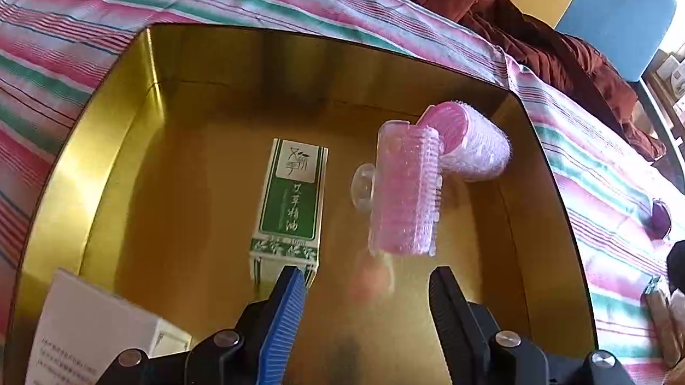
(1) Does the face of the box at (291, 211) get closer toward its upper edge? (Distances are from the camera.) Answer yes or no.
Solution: No.
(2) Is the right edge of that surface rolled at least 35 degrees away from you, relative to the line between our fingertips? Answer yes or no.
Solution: No.
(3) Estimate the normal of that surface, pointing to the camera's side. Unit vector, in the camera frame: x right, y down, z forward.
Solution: (0.23, -0.54, -0.81)
